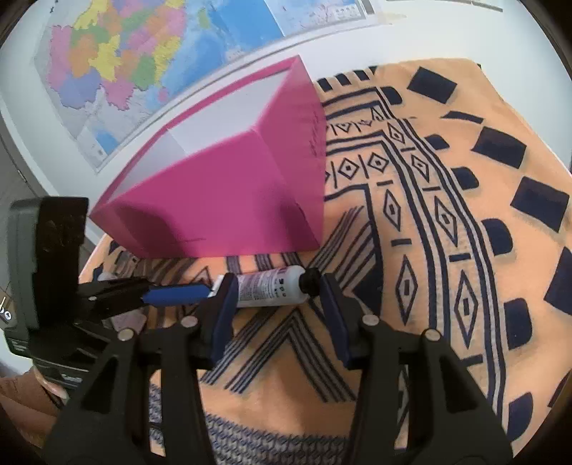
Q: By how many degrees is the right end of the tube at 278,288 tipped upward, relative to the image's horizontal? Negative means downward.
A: 7
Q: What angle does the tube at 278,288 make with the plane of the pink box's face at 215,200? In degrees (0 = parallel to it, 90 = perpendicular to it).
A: 5°
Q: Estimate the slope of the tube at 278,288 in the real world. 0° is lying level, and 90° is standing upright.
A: 4°
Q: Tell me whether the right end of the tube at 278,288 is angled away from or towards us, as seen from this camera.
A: towards
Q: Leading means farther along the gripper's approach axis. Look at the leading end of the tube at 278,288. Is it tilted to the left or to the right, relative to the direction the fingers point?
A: left
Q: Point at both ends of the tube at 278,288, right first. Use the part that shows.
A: 321,282 and 235,292
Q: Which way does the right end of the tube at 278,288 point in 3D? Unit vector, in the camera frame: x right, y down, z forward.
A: (0.89, -0.22, -0.41)
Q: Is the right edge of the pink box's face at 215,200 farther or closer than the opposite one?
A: closer
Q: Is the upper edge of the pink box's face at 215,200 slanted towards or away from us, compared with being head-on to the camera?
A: towards
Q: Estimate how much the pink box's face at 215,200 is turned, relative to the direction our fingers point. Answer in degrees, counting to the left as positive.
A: 13
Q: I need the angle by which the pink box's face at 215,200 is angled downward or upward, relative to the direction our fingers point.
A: down by 38°
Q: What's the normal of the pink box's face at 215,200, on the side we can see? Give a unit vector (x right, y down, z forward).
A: (-0.16, 0.81, -0.57)
